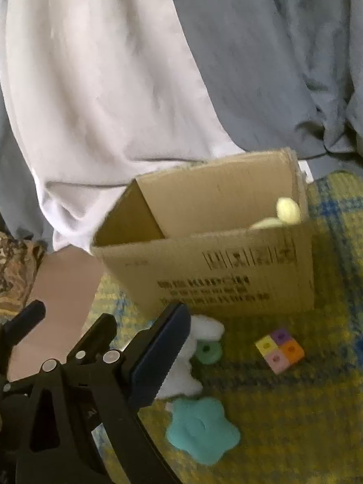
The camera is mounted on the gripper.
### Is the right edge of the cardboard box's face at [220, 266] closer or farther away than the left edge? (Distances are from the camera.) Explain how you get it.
Normal (right, down, forward): x=-0.24, y=0.72, z=-0.66
Result: Closer.

